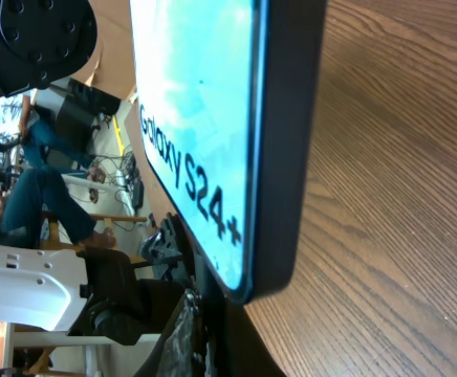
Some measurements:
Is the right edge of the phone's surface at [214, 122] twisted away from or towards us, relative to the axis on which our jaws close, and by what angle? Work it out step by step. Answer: Normal (right, down, forward): x=-0.92, y=0.13, z=-0.38
Line between the fingertips: x=1.00, y=0.01, z=0.02
Result: 67 deg towards
